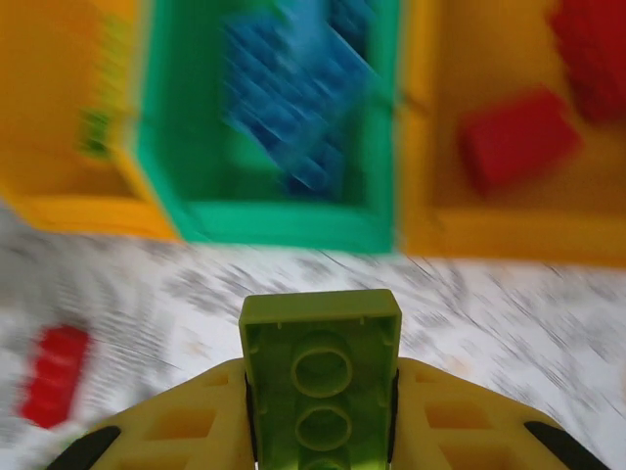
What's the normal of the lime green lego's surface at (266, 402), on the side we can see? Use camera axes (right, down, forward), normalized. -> x=0.00, y=0.24, z=-0.97
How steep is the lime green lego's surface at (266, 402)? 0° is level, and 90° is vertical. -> 23 degrees
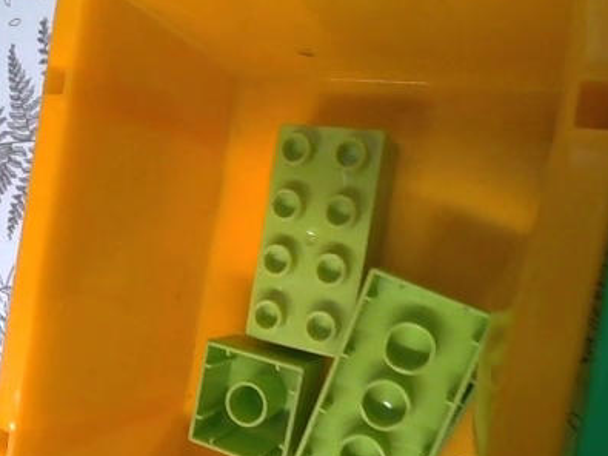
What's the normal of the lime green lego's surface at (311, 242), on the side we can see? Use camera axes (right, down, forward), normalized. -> x=-0.32, y=-0.10, z=-0.94
